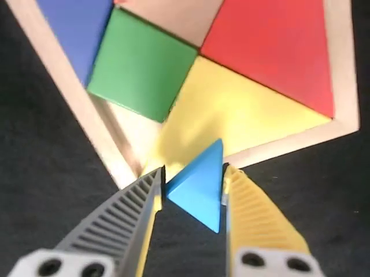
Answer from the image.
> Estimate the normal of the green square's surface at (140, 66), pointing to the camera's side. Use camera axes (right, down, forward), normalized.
[0.06, 0.45, -0.89]
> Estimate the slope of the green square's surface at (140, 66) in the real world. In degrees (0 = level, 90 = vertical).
3°.
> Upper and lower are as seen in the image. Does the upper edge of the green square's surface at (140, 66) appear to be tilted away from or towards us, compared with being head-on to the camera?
Towards.
